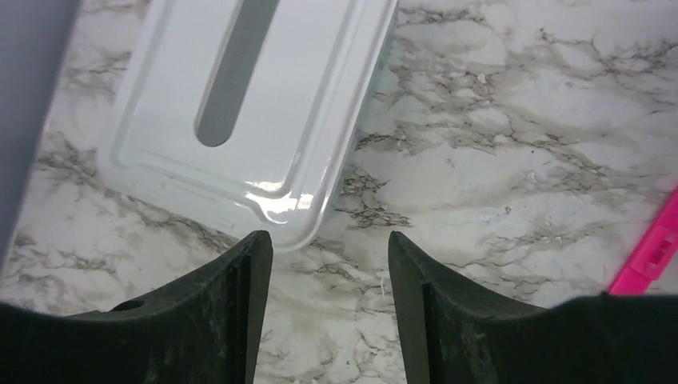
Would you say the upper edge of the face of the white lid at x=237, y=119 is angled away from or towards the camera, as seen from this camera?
away

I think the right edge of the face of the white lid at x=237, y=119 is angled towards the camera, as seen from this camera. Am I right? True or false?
true

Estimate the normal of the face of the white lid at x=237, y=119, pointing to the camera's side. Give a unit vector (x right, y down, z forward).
[-0.21, -0.10, -0.97]

